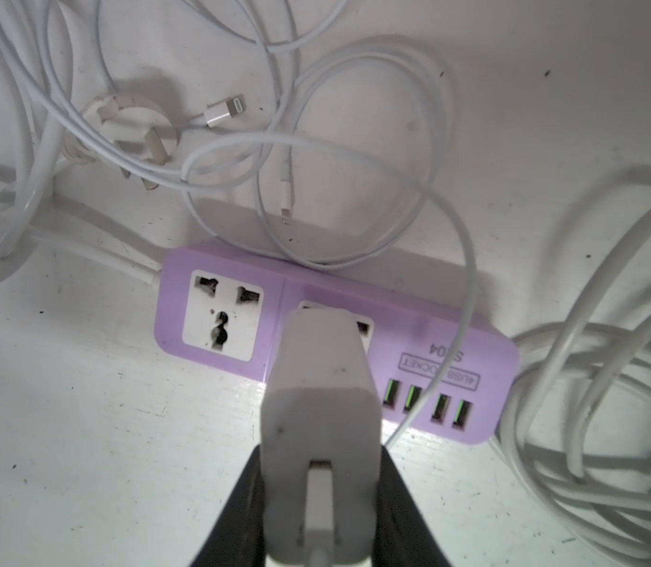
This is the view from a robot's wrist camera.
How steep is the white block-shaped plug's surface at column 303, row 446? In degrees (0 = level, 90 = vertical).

5 degrees

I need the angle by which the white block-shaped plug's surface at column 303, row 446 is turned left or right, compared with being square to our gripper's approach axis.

2 degrees left

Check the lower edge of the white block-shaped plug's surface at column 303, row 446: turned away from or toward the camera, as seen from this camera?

Away

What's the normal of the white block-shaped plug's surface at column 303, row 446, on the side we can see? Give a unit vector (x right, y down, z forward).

(0.00, 0.19, -0.98)

